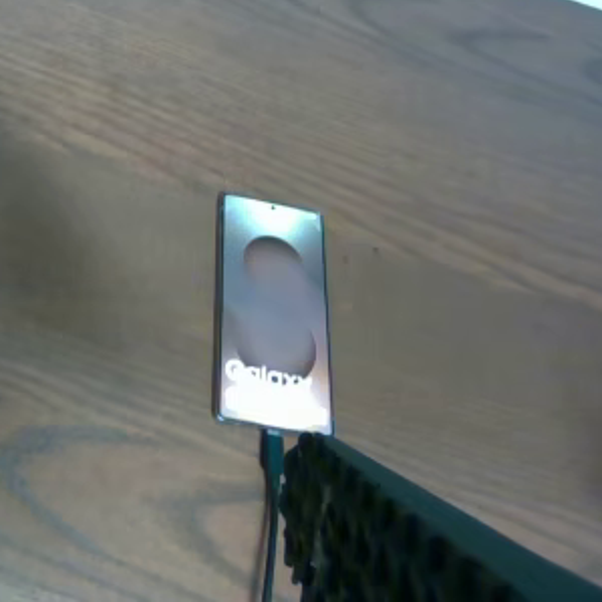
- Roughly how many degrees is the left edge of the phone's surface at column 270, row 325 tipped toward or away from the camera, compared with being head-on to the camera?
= Toward the camera by 31 degrees.
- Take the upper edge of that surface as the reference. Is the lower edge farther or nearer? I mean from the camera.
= Nearer.
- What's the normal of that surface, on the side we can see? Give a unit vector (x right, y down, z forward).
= x=0.52, y=-0.32, z=-0.79
